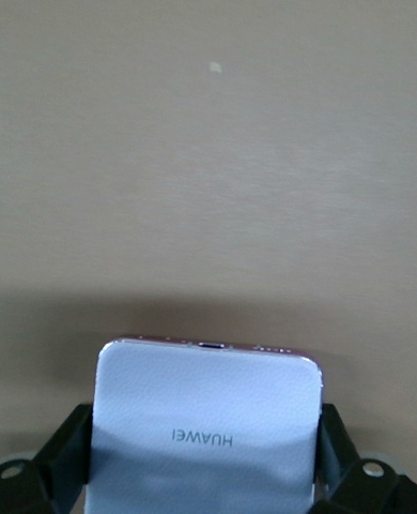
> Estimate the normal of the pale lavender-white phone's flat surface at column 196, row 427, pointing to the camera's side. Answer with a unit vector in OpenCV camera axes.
[-0.05, -0.06, -1.00]
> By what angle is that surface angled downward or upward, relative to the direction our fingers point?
upward by 8°
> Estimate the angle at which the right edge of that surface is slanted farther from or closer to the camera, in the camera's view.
closer to the camera by 5°
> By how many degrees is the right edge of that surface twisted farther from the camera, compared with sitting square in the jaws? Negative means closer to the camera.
0
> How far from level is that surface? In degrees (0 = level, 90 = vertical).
5°
